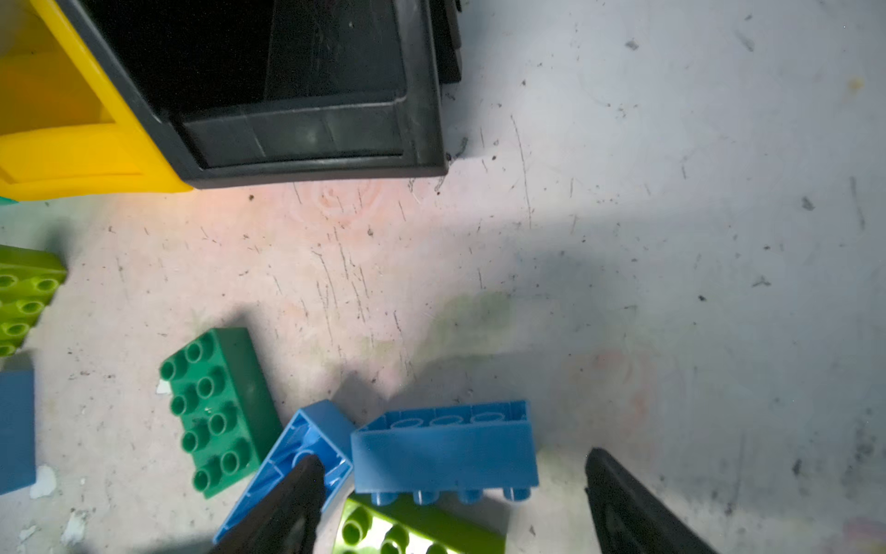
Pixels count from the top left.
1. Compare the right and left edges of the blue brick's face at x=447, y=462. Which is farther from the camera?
The left edge
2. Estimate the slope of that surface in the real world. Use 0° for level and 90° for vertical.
5°
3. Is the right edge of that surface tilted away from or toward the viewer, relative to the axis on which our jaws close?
Toward the viewer
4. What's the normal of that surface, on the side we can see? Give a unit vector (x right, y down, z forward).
(-0.27, -0.06, -0.96)
